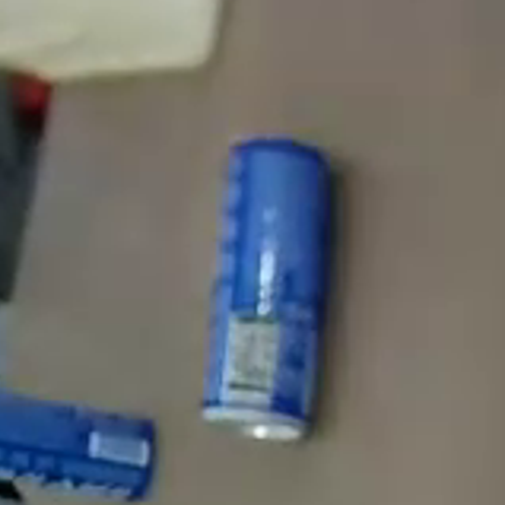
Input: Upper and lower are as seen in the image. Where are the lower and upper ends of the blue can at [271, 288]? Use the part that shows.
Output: [253, 436] and [282, 139]
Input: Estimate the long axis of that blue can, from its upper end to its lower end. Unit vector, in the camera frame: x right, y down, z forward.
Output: (-0.11, 0.96, -0.27)
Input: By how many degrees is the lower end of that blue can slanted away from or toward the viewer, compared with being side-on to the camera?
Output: Toward the viewer by 14°.
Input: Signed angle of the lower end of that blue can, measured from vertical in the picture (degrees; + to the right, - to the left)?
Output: -6
